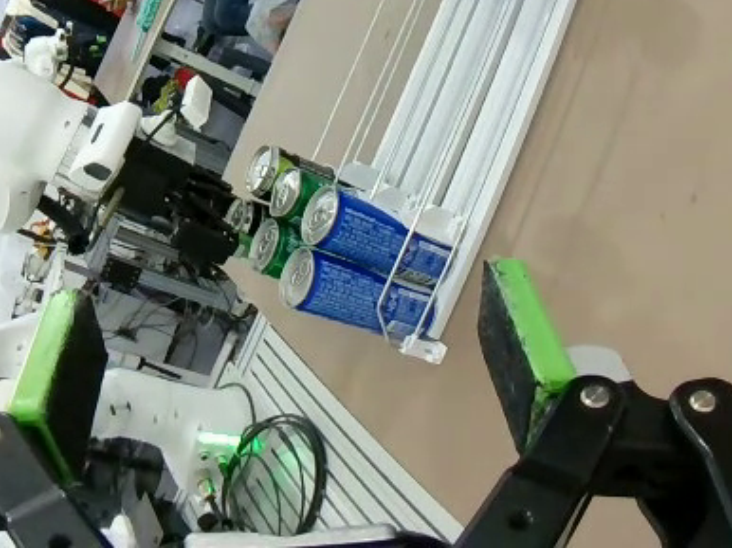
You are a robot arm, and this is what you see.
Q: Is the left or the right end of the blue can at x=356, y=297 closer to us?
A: Left
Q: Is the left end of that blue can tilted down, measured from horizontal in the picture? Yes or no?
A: No
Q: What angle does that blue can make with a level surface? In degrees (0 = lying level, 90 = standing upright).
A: 87°
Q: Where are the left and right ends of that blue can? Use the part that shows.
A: x=282, y=272 and x=430, y=321
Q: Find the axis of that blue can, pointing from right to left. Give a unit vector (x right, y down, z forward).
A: x=-0.82, y=-0.29, z=-0.50
